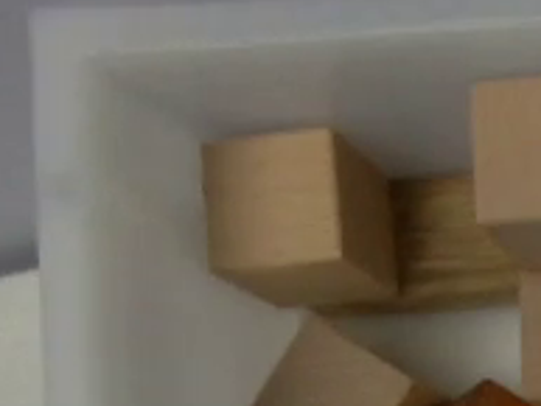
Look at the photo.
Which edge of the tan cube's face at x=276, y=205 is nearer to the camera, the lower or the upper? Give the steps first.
Normal (right, down, forward): x=-0.46, y=-0.27, z=-0.84
Result: lower

